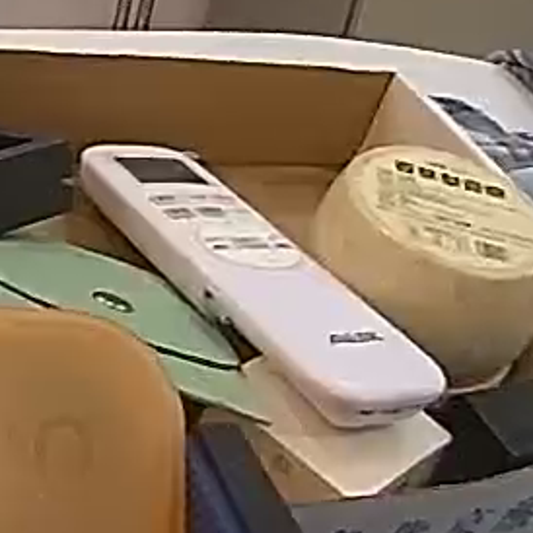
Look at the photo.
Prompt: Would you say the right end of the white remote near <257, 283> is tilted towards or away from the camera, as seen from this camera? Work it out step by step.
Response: Ends: right <422, 420>; left <89, 147>
Axis, left to right (right, down, forward): (0.59, 0.46, -0.67)
Result: Towards

